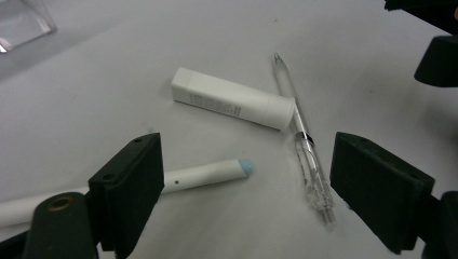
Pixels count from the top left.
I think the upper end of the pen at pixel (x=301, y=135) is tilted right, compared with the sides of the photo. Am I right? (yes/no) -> no
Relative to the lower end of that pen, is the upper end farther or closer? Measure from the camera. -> farther
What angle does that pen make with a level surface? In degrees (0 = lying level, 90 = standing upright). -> 4°
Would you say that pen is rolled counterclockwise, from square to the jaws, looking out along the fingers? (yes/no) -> yes
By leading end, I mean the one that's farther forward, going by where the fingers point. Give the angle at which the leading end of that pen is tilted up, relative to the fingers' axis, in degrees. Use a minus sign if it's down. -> 49
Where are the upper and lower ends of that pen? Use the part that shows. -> (x=276, y=53) and (x=328, y=223)
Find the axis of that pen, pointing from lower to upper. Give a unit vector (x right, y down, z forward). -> [-0.16, -0.90, 0.40]
